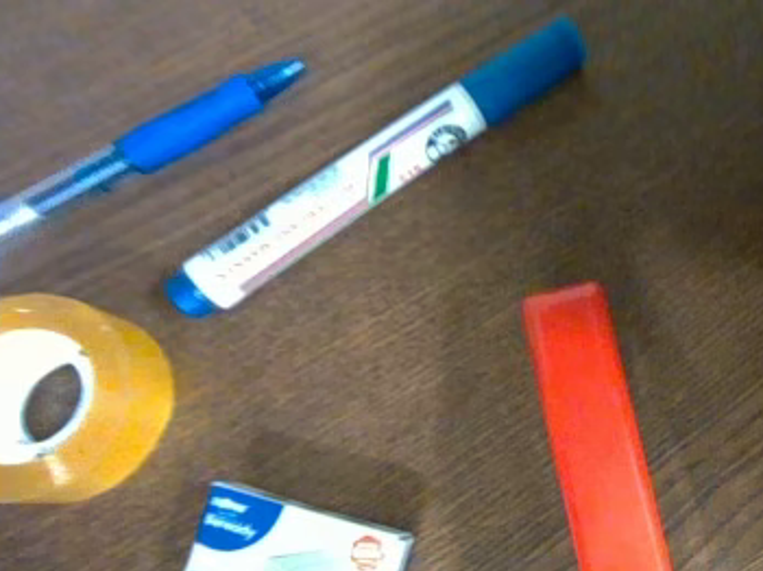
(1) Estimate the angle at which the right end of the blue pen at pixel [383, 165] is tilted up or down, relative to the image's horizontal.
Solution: 34° up
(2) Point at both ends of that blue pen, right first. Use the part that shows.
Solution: [578, 34] and [175, 305]
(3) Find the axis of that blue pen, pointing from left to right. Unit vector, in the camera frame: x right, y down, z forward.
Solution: [0.80, -0.60, -0.05]
